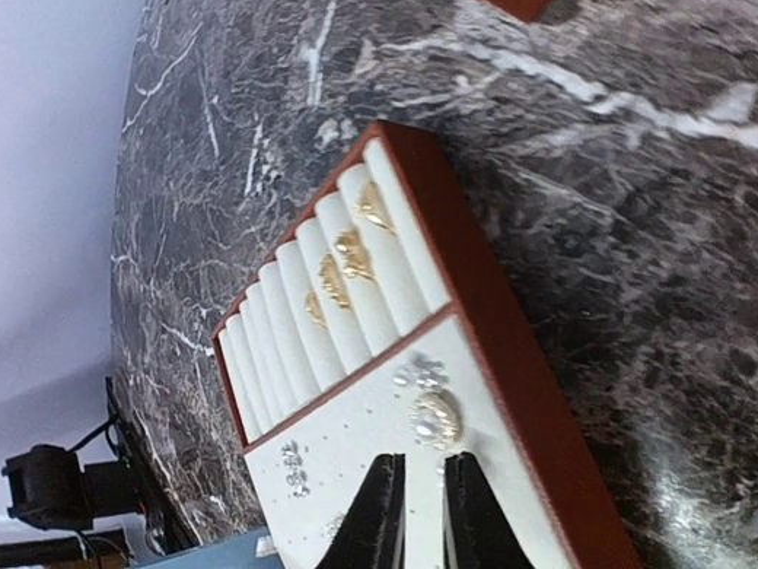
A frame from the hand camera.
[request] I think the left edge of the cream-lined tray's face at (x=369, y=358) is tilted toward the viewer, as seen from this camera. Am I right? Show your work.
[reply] Normal (right, down, forward): (-0.76, 0.02, -0.65)
Result: no
